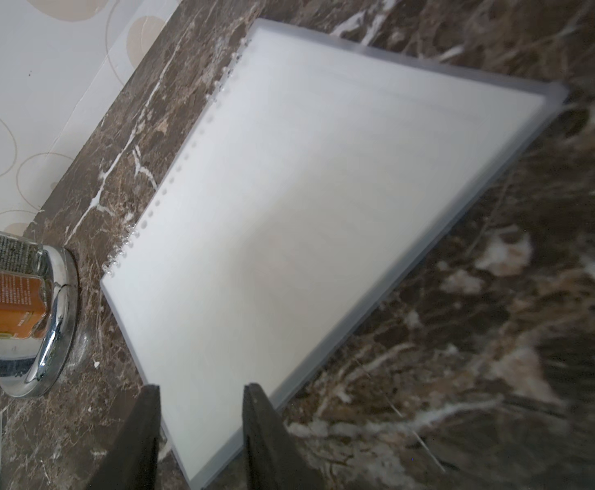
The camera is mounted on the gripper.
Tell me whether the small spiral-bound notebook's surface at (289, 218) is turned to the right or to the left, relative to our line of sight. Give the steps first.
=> Normal (right, down, forward): [-0.33, -0.25, -0.91]
Result: left
